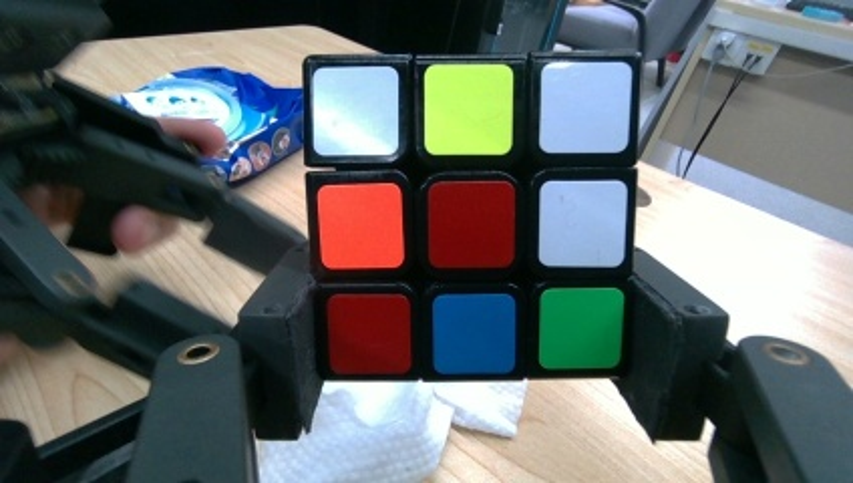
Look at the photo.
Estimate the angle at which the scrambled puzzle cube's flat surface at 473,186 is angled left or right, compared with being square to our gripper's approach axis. 2 degrees left
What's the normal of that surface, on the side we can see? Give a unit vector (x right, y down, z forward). [-0.03, 0.12, -0.99]
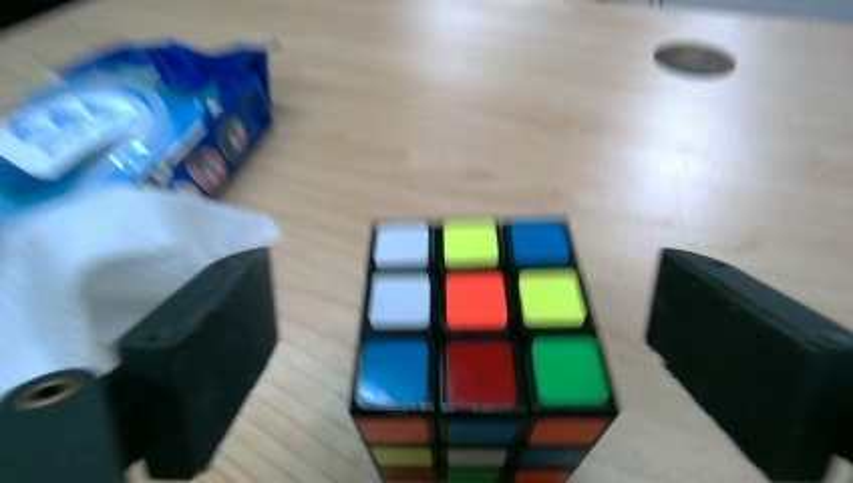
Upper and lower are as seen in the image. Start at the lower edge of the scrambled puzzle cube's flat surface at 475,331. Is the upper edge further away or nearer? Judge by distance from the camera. further away
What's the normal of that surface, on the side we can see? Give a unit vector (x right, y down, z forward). [-0.06, -0.67, -0.74]
